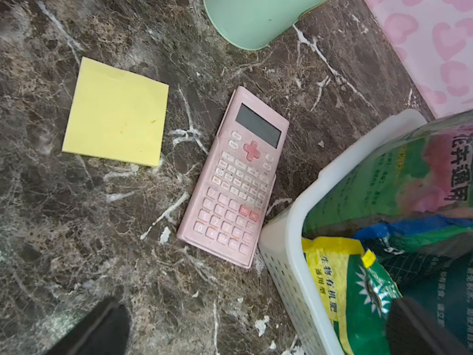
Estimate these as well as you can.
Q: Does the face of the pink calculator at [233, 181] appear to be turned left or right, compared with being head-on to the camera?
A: right
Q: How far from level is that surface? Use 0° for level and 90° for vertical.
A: 0 degrees
